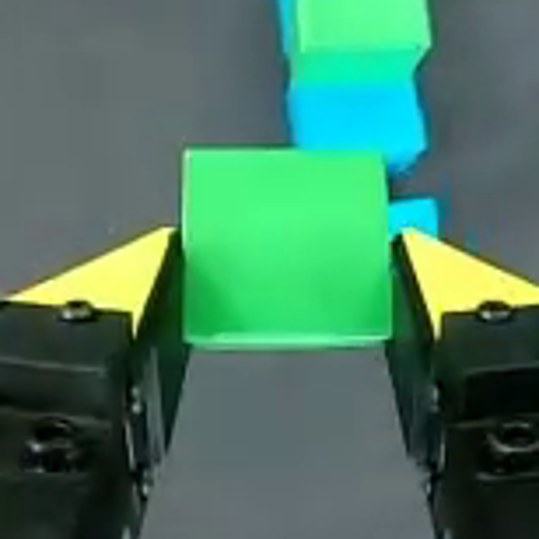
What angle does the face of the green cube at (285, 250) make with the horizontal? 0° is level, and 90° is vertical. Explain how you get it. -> Normal (right, down, forward): [-0.04, -0.03, -1.00]
Up: [0.02, -0.06, -1.00]
Result: 4°
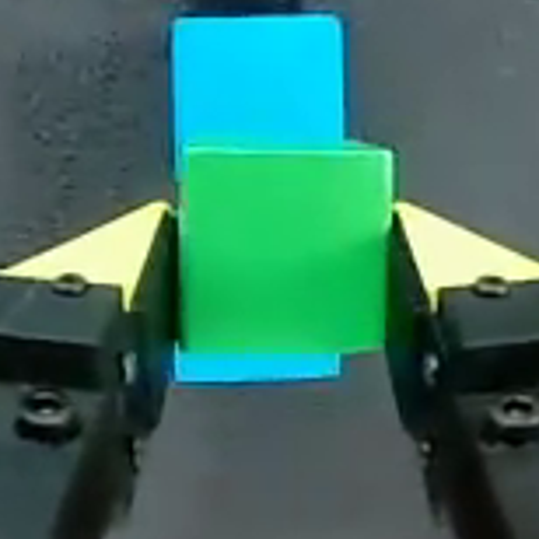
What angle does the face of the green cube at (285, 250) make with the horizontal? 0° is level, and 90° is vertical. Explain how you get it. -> Normal (right, down, forward): [0.02, 0.27, -0.96]
Up: [0.12, 0.24, -0.96]
Result: 6°
